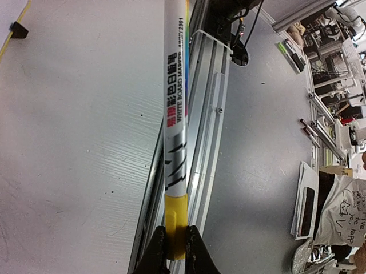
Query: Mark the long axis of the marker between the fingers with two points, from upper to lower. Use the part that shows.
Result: <177, 0> and <175, 260>
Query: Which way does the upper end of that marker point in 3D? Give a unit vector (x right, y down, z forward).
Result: (0.01, -0.99, -0.13)
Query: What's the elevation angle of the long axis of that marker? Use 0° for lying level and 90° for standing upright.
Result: 16°
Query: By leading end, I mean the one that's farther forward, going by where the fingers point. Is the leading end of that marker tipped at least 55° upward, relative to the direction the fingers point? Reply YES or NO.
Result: YES
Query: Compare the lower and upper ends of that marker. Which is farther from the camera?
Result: lower
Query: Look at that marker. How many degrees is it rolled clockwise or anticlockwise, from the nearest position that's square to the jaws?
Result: clockwise by 1°
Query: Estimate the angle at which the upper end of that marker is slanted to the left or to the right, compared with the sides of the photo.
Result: 0°
